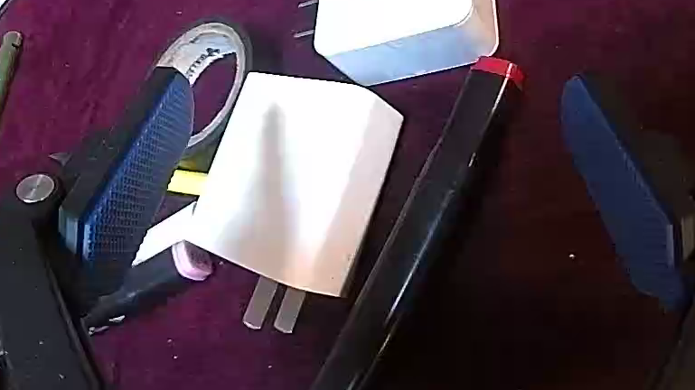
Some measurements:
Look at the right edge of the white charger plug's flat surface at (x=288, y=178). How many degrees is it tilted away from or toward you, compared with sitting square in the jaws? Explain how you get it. Normal (right, down, forward): [-0.51, -0.25, -0.82]
Line between the fingertips: [1.00, 0.01, -0.04]
Result: 29° toward me.
